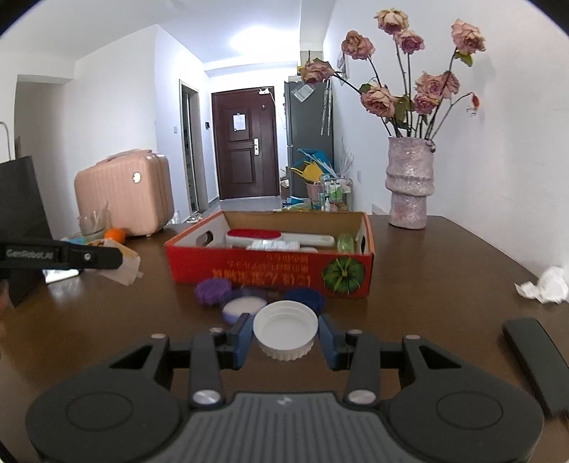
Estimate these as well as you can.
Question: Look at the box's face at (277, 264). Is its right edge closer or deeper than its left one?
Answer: closer

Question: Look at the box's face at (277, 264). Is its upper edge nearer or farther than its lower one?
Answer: nearer

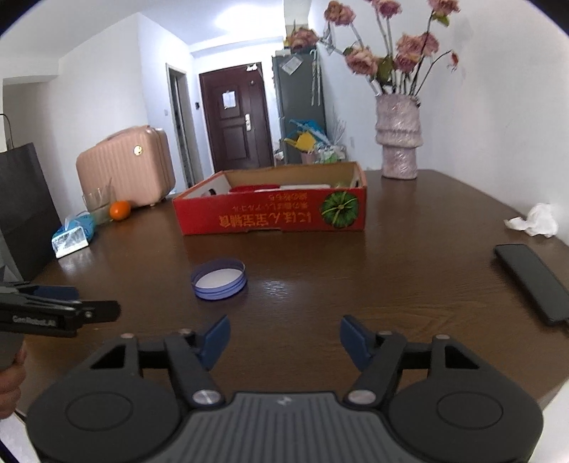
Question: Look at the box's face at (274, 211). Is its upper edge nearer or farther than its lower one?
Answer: nearer

